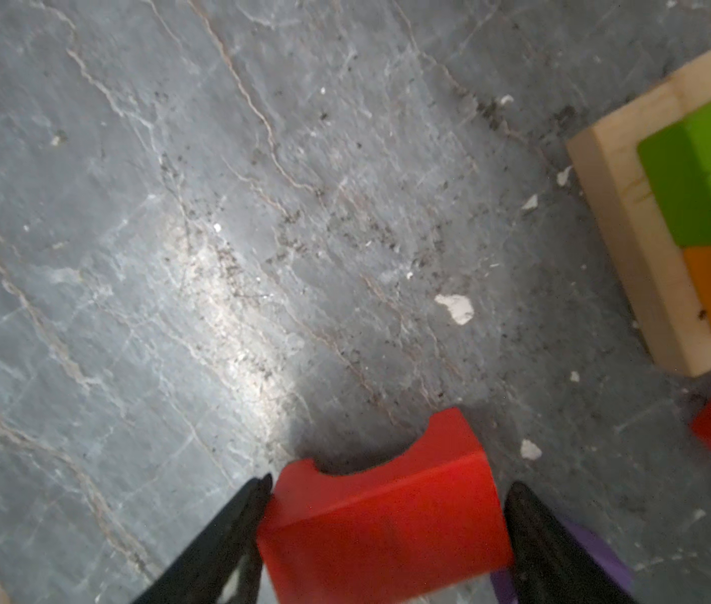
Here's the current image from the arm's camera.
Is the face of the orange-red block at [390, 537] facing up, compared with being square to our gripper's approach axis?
Yes
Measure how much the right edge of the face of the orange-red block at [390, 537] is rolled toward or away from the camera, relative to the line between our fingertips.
Away by 2 deg
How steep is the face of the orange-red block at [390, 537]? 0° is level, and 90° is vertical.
2 deg
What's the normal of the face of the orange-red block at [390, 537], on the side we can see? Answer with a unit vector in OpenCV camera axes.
(-0.06, 0.05, -1.00)
